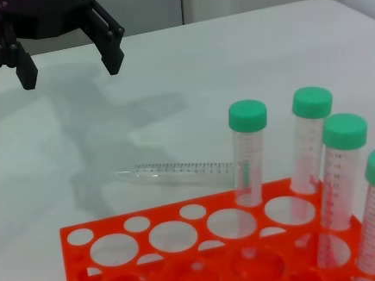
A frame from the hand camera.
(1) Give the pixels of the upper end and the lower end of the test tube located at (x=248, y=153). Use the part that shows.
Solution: (x=247, y=100) and (x=248, y=206)
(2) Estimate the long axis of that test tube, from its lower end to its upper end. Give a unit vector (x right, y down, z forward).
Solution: x=-0.07, y=-0.80, z=-0.59
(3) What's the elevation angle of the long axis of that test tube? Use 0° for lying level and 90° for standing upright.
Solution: 85 degrees
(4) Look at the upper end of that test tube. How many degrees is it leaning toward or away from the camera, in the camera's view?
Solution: toward by 38 degrees
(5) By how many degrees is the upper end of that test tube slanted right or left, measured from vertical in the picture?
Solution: left by 1 degree
